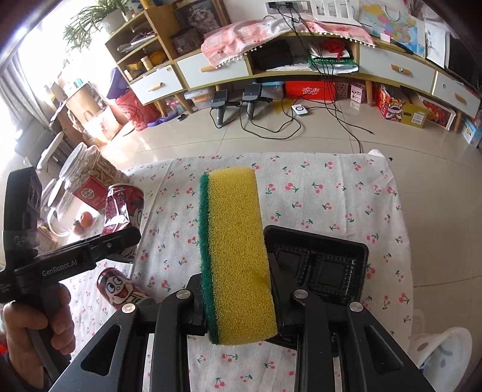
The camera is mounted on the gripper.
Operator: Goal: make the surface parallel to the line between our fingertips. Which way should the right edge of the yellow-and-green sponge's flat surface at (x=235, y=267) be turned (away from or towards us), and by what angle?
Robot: Turn it 2 deg away from us.
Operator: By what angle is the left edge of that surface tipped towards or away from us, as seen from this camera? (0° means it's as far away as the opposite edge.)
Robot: 4 deg away.
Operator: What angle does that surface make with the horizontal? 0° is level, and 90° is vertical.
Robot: 13 deg.
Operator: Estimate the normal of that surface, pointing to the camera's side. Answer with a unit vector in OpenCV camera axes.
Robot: (-0.03, -0.48, -0.87)
